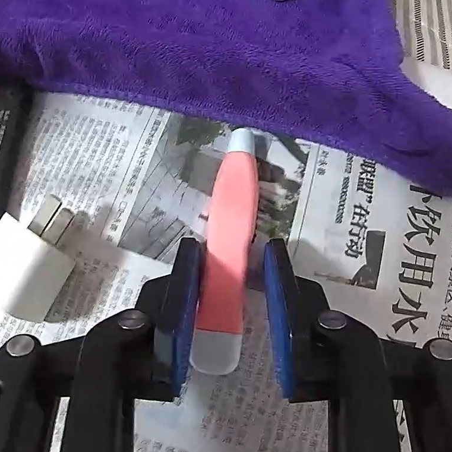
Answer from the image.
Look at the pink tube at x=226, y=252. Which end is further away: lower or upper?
Upper.

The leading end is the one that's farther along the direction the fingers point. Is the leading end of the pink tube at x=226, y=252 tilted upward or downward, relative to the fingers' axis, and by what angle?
41° up.

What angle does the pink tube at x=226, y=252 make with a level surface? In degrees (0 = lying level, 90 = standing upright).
7°.

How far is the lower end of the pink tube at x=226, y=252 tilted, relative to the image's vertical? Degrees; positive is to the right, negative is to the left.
-7

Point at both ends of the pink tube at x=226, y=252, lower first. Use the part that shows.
x=211, y=375 and x=241, y=127

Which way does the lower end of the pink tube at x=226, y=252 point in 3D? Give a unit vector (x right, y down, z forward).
[-0.11, 0.91, -0.39]

